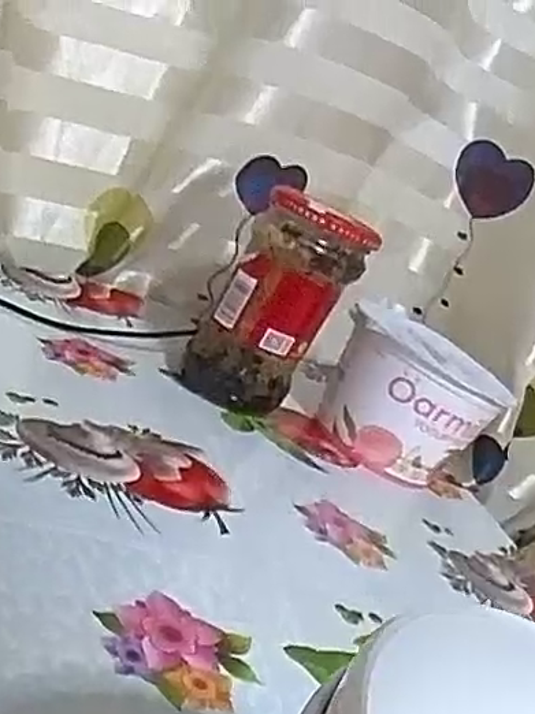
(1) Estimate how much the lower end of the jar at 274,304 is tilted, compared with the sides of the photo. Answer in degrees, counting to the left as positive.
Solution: 30
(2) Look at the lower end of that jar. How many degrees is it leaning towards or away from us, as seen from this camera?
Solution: 12 degrees away from us.
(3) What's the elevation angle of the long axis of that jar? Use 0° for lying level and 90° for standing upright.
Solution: 89 degrees.
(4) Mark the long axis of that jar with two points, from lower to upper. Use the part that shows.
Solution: 219,404 and 331,206
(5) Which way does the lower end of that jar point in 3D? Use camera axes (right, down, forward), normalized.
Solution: (-0.45, 0.85, 0.27)
